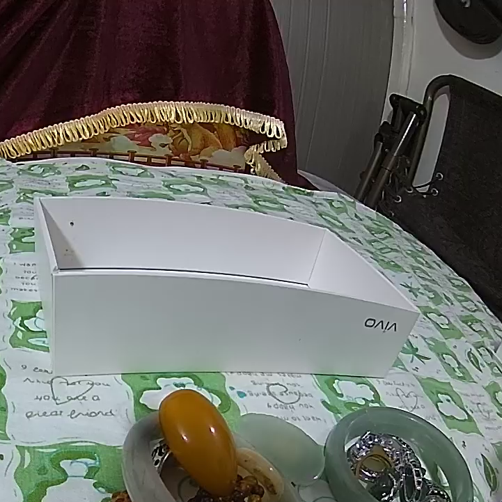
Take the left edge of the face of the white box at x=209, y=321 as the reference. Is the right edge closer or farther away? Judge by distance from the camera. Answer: farther away
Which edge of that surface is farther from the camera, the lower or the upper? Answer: the lower edge
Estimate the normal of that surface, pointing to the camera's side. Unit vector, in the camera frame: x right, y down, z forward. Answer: (0.44, 0.42, -0.80)
